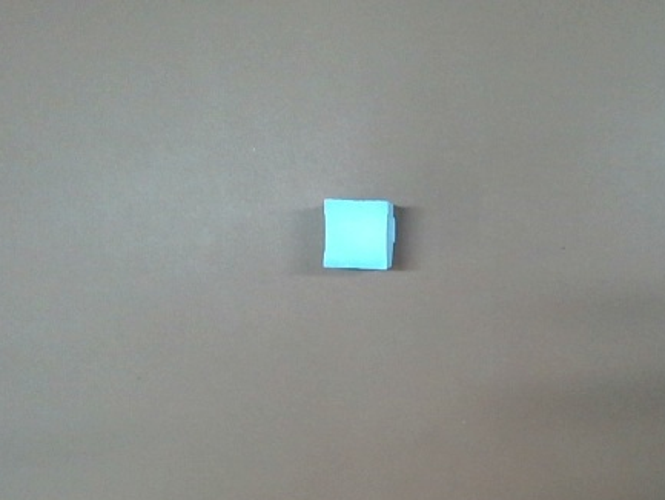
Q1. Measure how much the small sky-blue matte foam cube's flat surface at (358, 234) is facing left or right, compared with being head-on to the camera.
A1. 7 deg left

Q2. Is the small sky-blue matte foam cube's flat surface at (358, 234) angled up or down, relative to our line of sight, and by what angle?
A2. 0 deg

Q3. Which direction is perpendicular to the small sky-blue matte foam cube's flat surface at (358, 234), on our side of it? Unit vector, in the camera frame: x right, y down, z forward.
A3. (-0.16, 0.02, -0.99)

